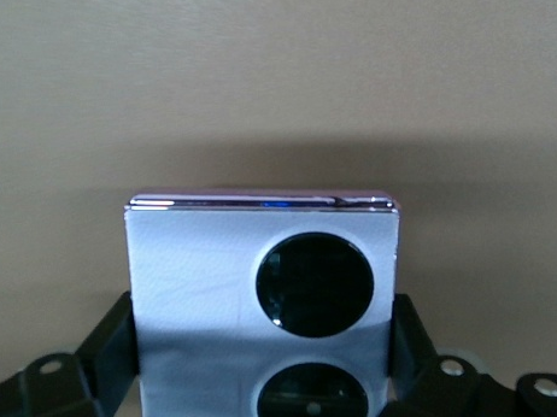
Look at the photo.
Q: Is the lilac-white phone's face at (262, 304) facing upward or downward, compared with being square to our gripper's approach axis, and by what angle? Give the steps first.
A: Normal (right, down, forward): (-0.06, 0.32, -0.95)
Fingers: (0.04, -0.25, 0.97)
Result: Downward by 4°.
